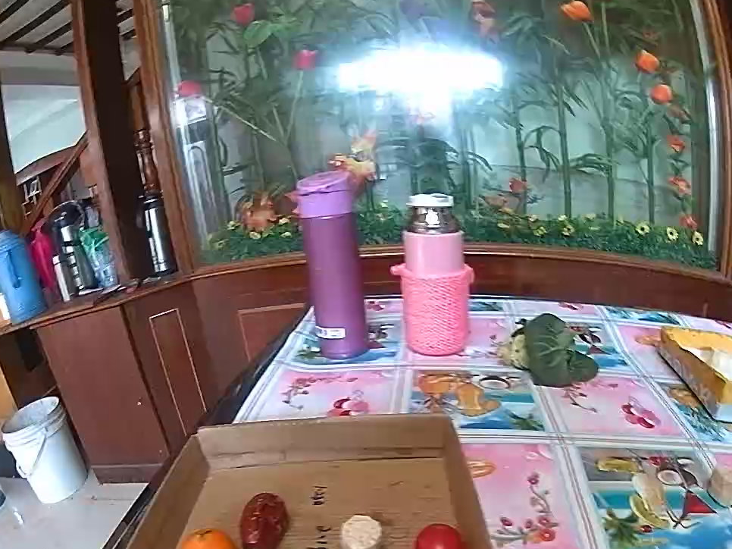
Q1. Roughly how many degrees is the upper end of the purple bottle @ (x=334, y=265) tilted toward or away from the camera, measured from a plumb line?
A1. 1 degree away.

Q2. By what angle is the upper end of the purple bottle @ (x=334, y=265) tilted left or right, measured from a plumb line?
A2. 2 degrees left.

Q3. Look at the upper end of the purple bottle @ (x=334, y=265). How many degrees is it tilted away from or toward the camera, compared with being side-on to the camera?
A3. 11 degrees toward.

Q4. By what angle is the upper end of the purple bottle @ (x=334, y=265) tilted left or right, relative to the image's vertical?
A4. 8 degrees left.

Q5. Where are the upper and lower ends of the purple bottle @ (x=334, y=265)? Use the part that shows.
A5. (x=319, y=172) and (x=347, y=358)

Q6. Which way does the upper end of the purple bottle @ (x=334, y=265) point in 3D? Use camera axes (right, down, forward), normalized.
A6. (-0.11, -0.97, -0.20)

